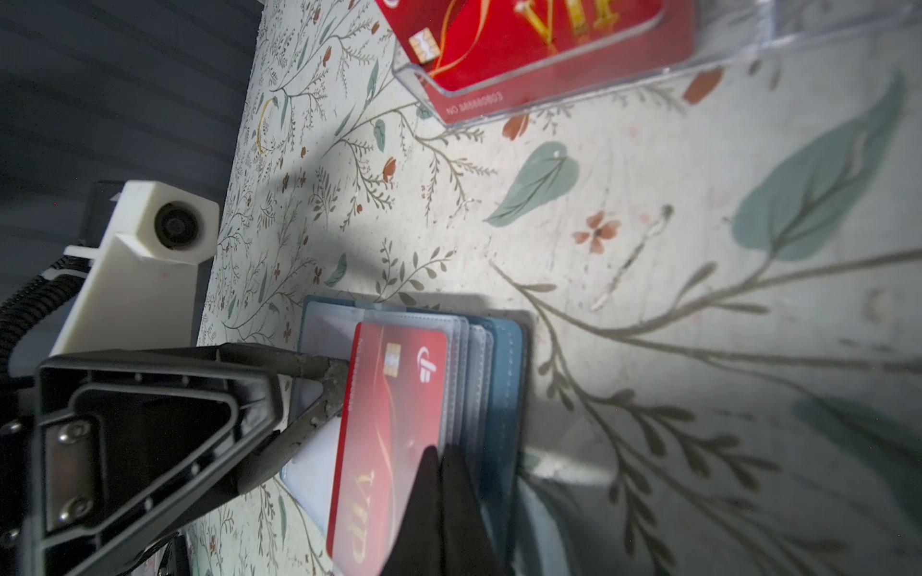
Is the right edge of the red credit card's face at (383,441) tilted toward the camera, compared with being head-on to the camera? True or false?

True

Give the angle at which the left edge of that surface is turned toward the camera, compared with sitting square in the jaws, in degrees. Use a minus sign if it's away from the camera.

-45

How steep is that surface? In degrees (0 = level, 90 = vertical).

2 degrees

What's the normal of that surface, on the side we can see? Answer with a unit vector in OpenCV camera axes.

[-0.66, -0.18, -0.73]

